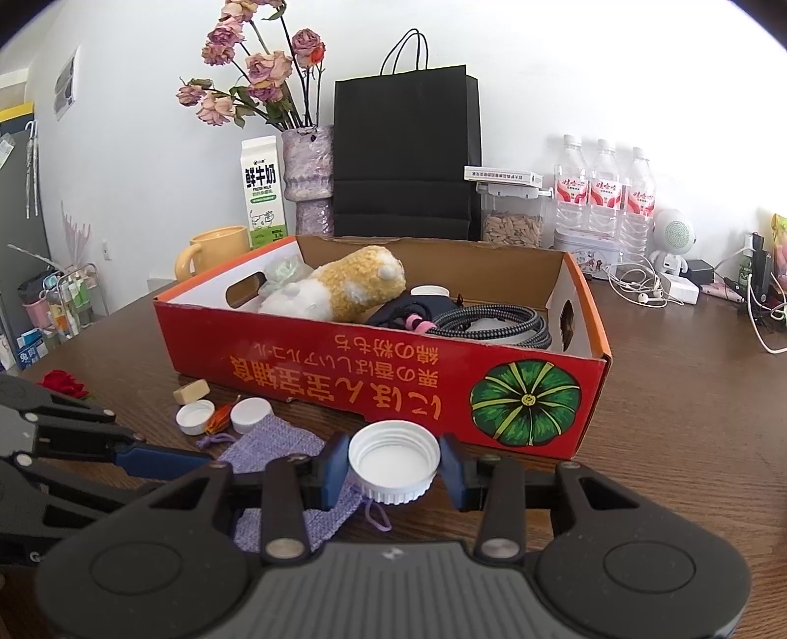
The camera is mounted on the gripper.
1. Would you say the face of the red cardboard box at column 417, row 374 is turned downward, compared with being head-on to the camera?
Yes.
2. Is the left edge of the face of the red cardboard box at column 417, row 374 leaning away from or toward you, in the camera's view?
Away.
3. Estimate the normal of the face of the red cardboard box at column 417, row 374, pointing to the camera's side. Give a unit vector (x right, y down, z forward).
(-0.33, 0.43, -0.84)
